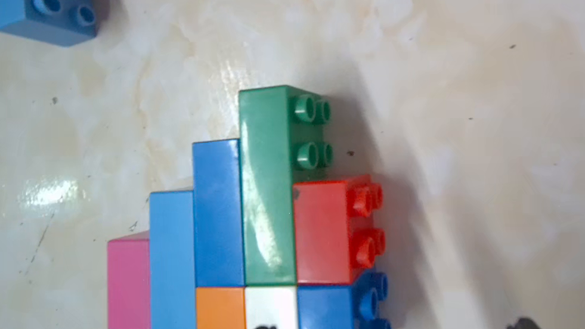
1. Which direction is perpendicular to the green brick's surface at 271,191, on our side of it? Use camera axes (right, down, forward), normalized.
[-0.44, 0.06, -0.90]
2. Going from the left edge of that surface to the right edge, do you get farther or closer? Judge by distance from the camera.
closer
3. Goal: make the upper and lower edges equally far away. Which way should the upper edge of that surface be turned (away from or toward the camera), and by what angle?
turn it 7° away from the camera
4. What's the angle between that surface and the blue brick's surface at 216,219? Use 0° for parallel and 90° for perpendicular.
1°
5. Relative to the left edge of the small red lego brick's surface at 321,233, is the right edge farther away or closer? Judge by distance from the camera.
closer
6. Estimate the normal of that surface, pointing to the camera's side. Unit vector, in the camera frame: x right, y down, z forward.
[-0.43, 0.05, -0.90]
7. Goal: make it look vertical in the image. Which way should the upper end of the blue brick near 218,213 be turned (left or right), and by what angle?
turn it 1° right
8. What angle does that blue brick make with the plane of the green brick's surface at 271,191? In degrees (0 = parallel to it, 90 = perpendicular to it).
1°
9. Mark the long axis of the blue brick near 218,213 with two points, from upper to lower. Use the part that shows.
217,140 and 220,290
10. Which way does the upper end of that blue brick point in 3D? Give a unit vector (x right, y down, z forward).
[-0.04, -1.00, -0.03]
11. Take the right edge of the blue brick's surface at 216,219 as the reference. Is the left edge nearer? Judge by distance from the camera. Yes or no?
no
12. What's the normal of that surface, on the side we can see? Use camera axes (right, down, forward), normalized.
[-0.46, 0.04, -0.89]
